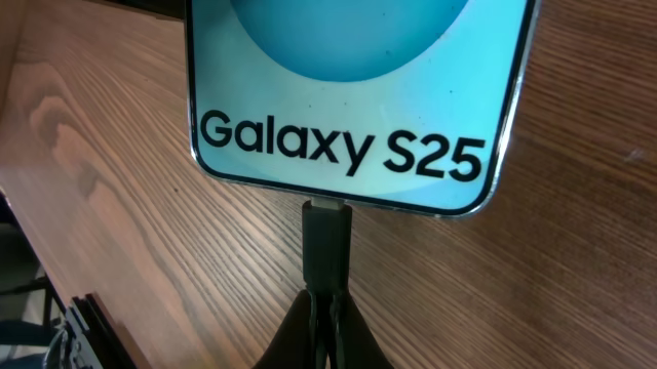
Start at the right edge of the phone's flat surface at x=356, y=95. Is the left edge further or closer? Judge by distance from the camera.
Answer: Further.
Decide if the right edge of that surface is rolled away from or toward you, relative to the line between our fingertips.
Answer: Toward.
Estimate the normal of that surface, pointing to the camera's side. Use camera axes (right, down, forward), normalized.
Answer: (-0.26, 0.27, -0.93)
